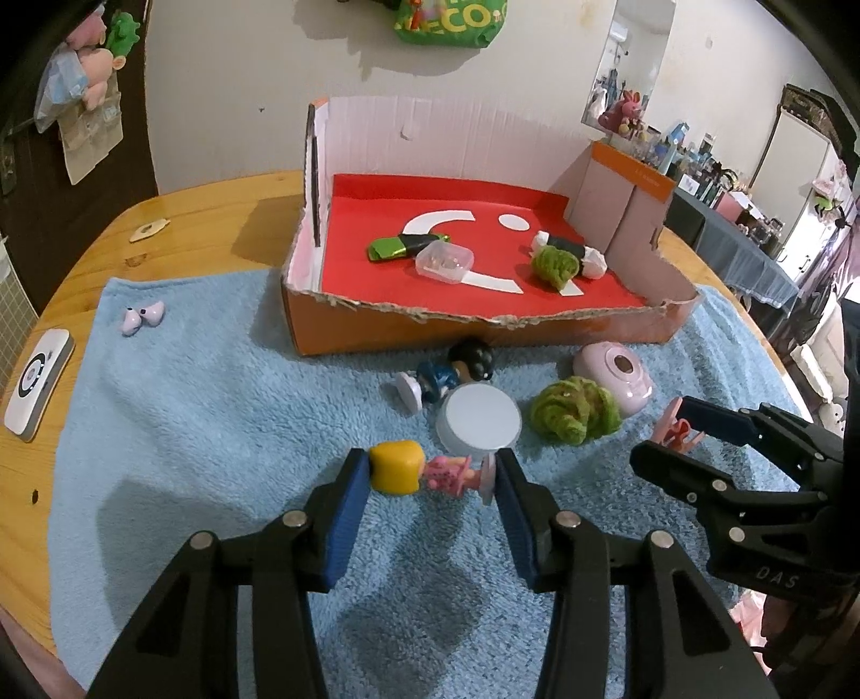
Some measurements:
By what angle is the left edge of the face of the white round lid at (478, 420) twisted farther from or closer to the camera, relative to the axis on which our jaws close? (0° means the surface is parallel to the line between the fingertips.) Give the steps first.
Normal (right, down, forward): x=0.14, y=-0.65, z=-0.74
Line between the fingertips: x=1.00, y=0.01, z=0.01
Result: 8° closer
